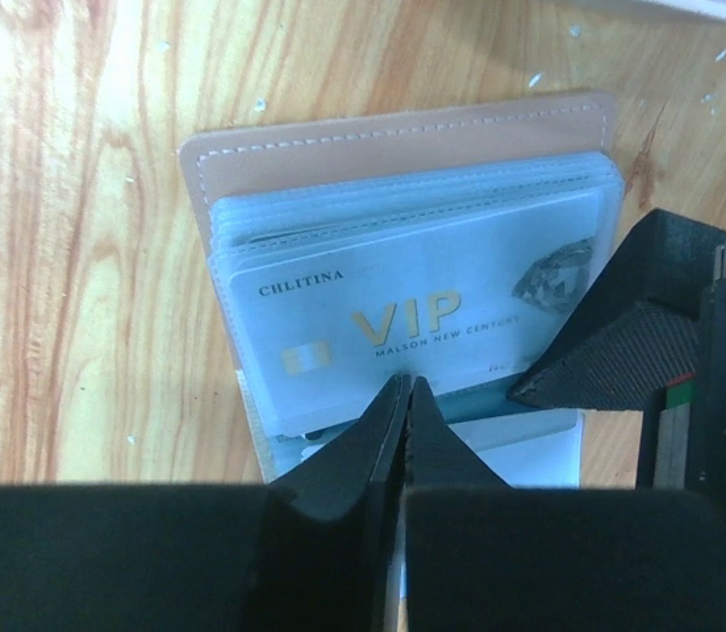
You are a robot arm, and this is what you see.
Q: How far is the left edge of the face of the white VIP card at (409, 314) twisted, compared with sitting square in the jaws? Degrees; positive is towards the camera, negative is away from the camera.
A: 17
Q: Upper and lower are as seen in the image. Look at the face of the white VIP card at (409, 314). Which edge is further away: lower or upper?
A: Lower.
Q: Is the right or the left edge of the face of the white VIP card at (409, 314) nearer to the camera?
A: Left.
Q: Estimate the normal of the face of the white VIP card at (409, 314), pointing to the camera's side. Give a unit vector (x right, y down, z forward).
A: [0.20, 0.57, -0.80]
